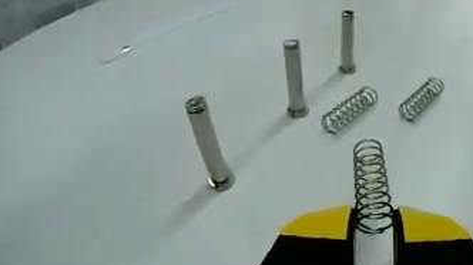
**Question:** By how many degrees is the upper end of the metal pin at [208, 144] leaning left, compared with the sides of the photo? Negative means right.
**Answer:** 19

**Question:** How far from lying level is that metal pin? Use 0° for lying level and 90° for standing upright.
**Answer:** 87°

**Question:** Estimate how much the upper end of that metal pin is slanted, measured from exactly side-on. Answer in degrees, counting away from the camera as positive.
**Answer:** -41

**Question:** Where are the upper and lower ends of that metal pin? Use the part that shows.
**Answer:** [193, 96] and [225, 190]

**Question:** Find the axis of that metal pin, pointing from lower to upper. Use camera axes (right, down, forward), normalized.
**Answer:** (-0.18, -0.75, -0.63)

